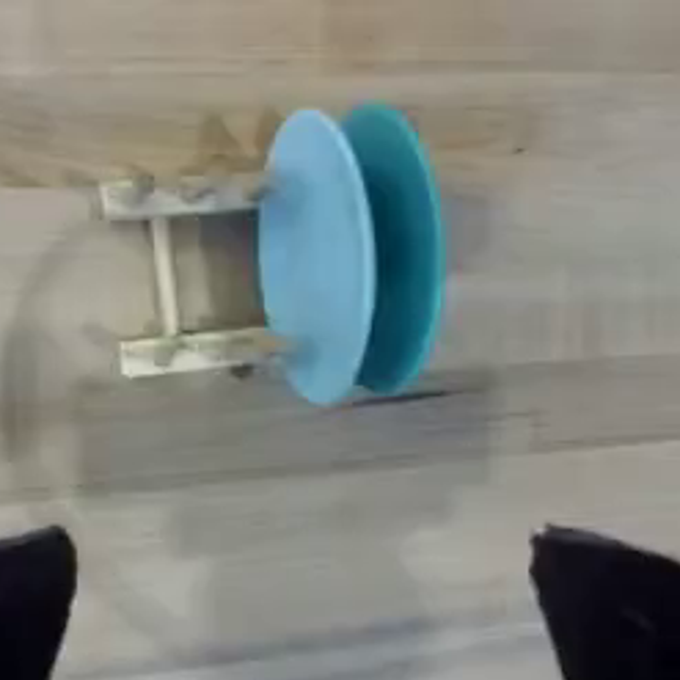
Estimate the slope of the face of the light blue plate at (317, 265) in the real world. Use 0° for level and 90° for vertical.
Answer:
83°.
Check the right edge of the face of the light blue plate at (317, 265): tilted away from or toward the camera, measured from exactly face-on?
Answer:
Toward.
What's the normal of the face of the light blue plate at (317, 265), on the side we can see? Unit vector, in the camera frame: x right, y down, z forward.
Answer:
x=-0.92, y=0.08, z=-0.39
